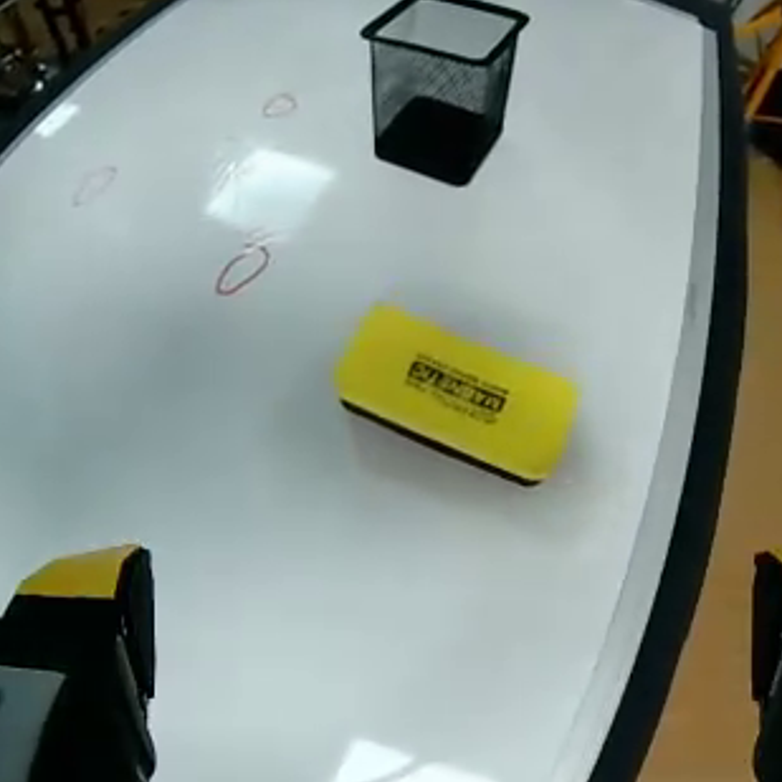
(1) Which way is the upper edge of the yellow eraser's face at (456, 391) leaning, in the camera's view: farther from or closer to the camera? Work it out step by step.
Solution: Normal (right, down, forward): x=-0.06, y=-0.37, z=-0.93
Result: farther
